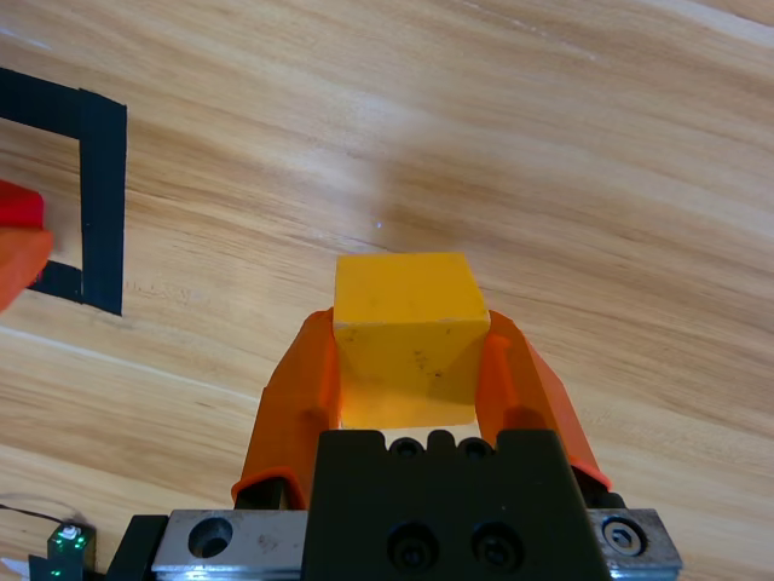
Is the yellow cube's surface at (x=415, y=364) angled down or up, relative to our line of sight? Down.
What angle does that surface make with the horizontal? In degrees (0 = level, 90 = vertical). 11 degrees.
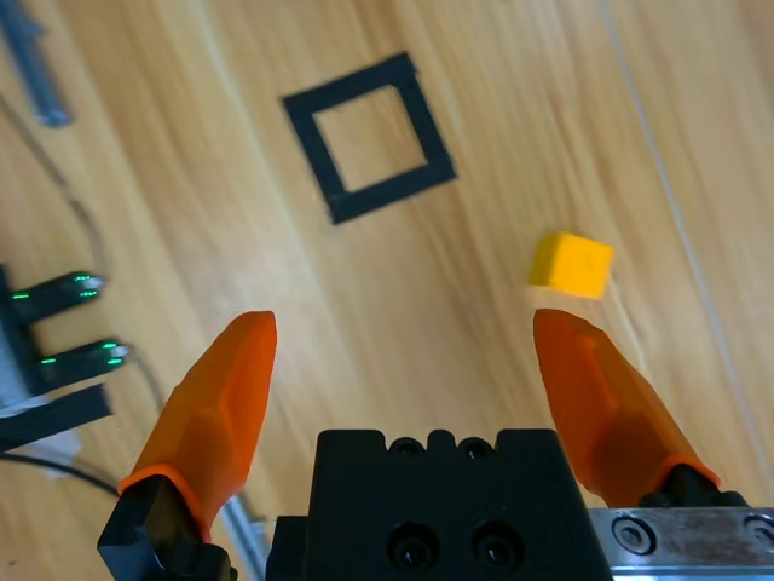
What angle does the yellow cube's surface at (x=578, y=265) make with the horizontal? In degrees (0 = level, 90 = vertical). 1 degree.
